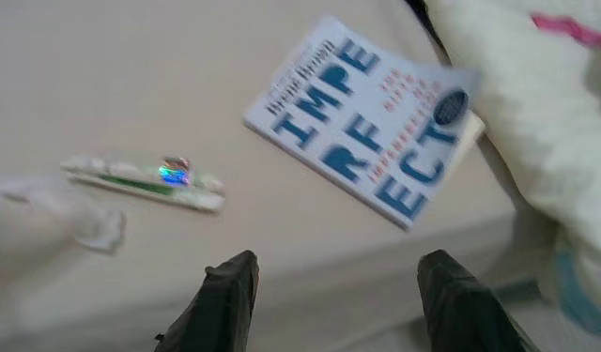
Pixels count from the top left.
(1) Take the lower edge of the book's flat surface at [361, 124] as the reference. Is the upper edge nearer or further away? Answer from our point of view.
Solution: further away
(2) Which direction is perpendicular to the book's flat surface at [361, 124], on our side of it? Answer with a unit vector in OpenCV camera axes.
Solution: x=-0.10, y=-0.39, z=-0.92
